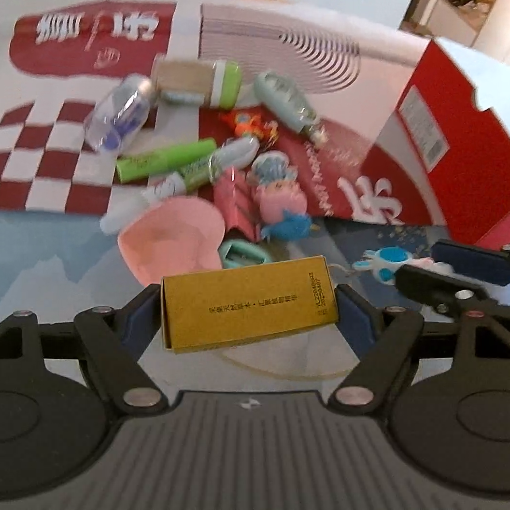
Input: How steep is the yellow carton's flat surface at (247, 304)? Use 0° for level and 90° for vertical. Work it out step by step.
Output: Normal (right, down, forward): x=0.13, y=-0.37, z=-0.92
Up: x=0.20, y=-0.45, z=-0.87
Result: 7°
